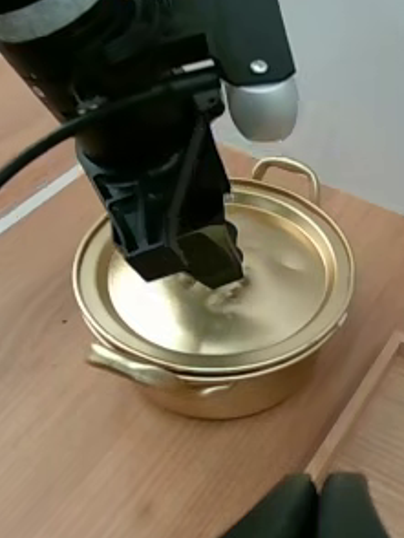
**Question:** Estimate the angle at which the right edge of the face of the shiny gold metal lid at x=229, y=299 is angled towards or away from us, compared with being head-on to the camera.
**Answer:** 2 degrees towards.

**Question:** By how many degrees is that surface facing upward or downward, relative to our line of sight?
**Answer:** 43 degrees up.

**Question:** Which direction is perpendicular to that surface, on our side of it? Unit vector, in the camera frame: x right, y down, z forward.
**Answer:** [-0.05, -0.71, -0.70]

